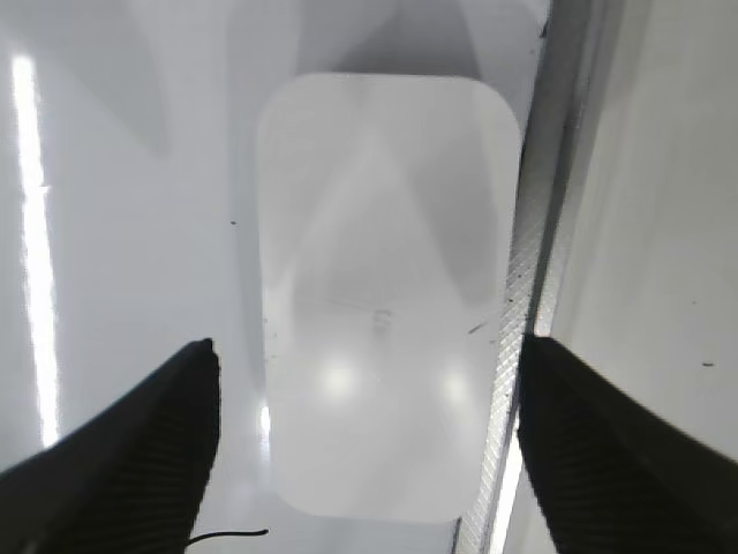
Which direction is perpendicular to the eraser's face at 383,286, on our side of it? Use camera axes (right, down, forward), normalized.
x=-0.09, y=0.41, z=-0.91
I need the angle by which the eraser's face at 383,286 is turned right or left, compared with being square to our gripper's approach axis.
6 degrees left
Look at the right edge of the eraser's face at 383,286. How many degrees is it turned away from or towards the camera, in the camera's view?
4 degrees towards the camera
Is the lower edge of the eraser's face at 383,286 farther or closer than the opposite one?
Farther
